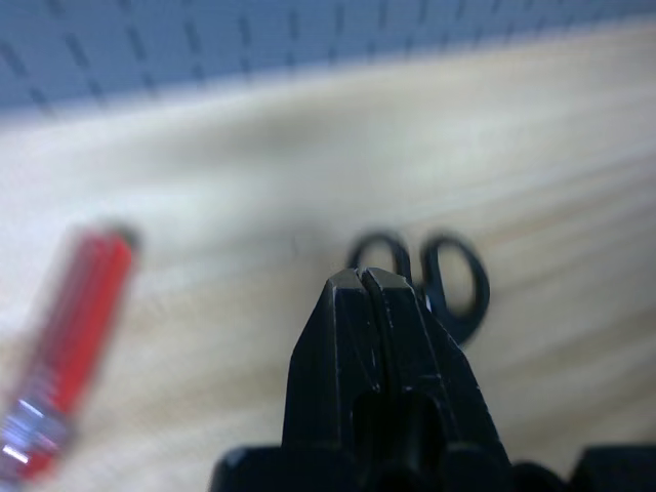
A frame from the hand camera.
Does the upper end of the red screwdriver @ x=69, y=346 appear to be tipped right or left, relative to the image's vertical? Right.
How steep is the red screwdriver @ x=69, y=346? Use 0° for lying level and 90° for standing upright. 3 degrees.
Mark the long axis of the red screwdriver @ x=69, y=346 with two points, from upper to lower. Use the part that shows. x=113, y=229 and x=12, y=491
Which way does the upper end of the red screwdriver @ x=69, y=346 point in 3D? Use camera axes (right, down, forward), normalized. x=0.16, y=-0.92, z=0.36
